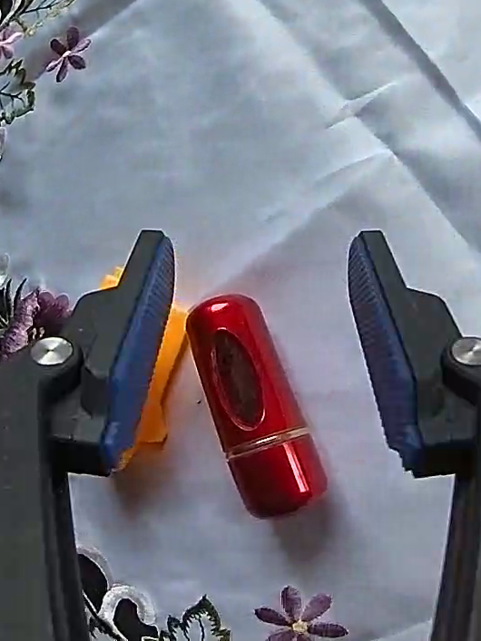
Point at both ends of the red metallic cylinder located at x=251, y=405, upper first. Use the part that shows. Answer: x=212, y=297 and x=293, y=511
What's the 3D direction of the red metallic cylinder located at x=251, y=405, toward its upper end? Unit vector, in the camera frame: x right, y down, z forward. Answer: [-0.32, -0.91, 0.27]
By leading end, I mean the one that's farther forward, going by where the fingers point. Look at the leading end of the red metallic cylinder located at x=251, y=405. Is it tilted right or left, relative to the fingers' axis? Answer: Left.
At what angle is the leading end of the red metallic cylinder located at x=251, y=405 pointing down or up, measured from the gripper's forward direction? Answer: Up by 36 degrees.
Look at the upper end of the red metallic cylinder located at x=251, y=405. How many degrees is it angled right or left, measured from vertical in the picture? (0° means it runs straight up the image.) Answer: Left by 21 degrees.
